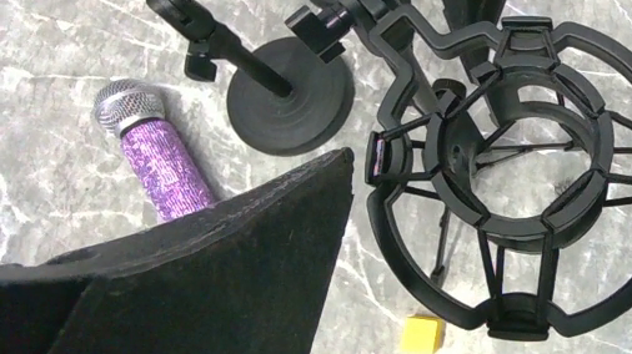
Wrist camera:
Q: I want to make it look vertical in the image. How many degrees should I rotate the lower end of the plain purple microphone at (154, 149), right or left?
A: Turn it 28° left
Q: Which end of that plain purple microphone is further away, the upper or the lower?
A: Upper
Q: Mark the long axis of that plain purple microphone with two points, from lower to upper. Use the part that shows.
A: (190, 215) and (116, 80)
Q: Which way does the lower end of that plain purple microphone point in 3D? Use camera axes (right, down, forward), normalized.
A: (0.49, 0.80, -0.35)
